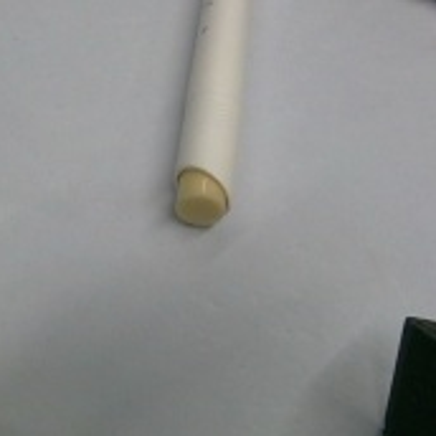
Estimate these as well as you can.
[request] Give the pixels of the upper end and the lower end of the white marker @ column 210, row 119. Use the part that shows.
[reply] column 227, row 0 and column 196, row 225
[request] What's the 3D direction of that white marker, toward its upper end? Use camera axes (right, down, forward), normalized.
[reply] x=0.08, y=-0.79, z=0.61
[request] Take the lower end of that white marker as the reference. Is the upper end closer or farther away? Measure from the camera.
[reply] farther away
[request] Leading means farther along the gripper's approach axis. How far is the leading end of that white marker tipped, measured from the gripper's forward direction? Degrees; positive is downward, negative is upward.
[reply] -45
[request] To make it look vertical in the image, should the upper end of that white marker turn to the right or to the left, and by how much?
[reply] turn it 8° left
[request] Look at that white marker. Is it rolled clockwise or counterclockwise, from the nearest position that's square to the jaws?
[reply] CW
